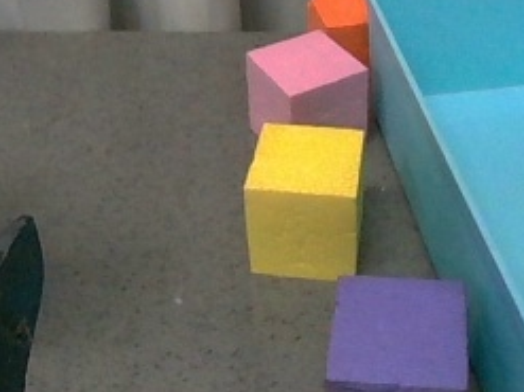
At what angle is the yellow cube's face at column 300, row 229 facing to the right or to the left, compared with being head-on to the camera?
12 degrees to the left
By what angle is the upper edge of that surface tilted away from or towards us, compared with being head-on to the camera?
46 degrees towards us
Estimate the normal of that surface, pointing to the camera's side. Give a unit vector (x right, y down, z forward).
x=-0.18, y=0.69, z=-0.70
